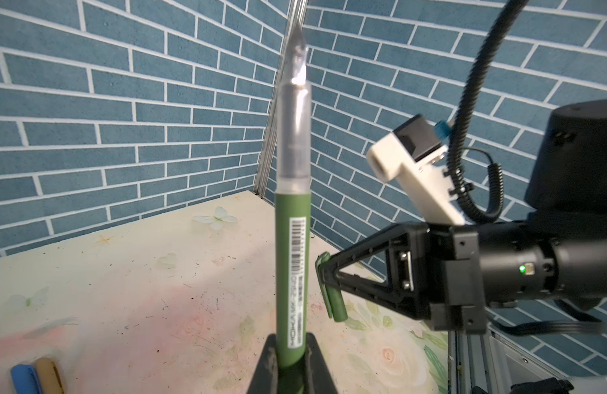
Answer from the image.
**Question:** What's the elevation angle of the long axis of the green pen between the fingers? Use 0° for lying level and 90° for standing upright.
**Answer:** 66°

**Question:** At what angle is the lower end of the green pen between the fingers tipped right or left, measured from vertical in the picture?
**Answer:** Left by 2°

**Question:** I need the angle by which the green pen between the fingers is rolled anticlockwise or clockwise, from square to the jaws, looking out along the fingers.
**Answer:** Clockwise by 2°

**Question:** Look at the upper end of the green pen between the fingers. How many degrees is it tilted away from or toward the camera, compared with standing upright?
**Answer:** Away by 17°

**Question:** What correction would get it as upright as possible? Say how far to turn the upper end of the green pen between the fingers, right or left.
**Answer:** Turn it right by 17°

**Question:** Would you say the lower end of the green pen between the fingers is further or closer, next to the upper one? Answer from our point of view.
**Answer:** Further

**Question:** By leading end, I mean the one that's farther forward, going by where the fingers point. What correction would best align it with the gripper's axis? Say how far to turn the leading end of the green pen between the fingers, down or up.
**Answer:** Turn it down by 74°

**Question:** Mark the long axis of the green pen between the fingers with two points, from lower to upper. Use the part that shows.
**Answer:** 288,370 and 299,26

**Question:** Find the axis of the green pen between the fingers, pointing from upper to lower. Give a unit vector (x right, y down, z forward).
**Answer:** (-0.04, 0.99, 0.11)

